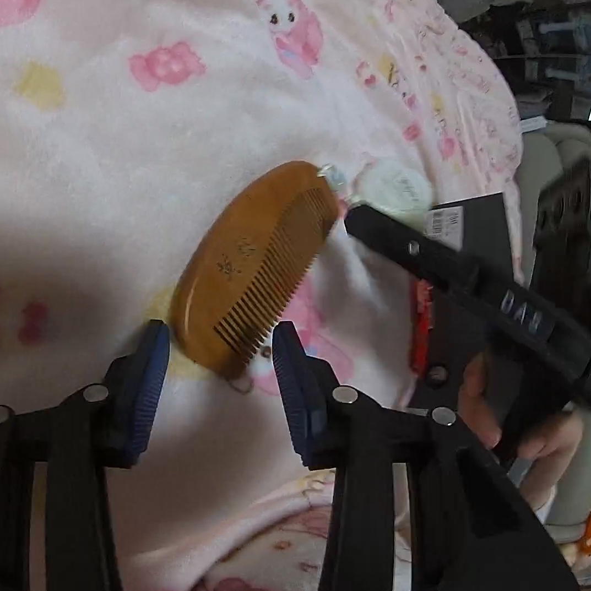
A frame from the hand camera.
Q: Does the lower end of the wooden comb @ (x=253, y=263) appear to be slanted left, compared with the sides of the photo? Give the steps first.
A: Ends: lower (x=191, y=360); upper (x=311, y=164)
Result: yep
